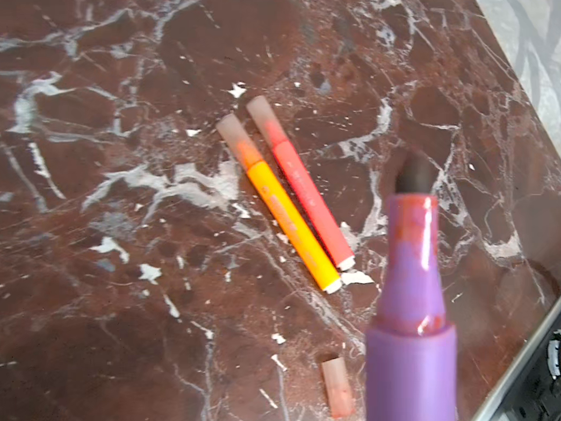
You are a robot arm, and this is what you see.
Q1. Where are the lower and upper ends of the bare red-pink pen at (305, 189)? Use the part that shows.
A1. (349, 268) and (254, 98)

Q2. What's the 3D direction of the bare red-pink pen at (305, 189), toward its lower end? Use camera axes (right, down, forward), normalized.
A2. [0.48, 0.85, -0.23]

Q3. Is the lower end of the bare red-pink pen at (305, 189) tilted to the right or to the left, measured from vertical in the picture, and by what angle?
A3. To the right by 29 degrees

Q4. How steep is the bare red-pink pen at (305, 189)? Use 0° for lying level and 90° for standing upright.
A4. 1 degree

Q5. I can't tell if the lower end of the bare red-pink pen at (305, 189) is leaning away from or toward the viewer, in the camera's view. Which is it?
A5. Toward the viewer

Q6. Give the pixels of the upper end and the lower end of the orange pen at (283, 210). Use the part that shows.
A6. (222, 117) and (336, 290)

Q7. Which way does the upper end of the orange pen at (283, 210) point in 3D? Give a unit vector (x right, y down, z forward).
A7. [-0.54, -0.82, 0.21]

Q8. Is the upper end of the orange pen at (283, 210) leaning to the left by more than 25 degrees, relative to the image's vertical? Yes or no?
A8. Yes

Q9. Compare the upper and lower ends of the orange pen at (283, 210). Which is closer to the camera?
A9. The lower end

